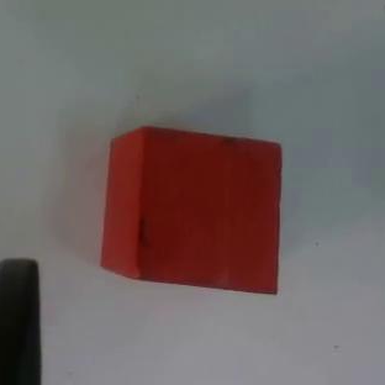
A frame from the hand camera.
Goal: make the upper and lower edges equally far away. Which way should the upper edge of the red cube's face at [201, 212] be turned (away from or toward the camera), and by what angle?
turn it toward the camera by 2°
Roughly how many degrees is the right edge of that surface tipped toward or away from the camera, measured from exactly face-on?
away from the camera by 18°
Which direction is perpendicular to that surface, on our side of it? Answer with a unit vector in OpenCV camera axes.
x=0.31, y=-0.07, z=-0.95
